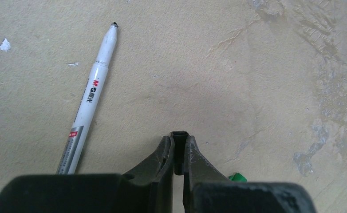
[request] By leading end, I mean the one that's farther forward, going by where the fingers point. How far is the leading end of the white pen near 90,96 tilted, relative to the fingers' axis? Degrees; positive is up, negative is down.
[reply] 42
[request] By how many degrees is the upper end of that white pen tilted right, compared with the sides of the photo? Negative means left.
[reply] 18
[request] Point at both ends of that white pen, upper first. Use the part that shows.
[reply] 114,22 and 66,174
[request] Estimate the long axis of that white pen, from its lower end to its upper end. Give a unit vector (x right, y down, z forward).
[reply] x=0.30, y=-0.95, z=-0.02
